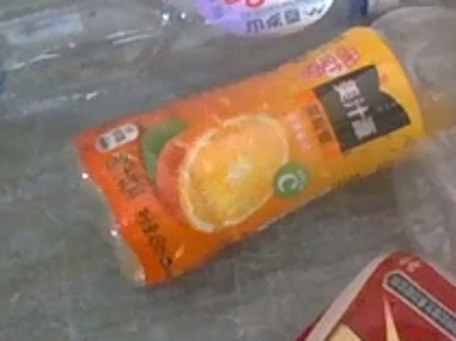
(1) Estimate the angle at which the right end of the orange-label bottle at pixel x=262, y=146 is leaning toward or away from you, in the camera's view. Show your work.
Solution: Ends: right x=407, y=75; left x=103, y=226
Axis, left to right (right, down, forward): x=0.87, y=-0.46, z=0.18
Result: 14° away
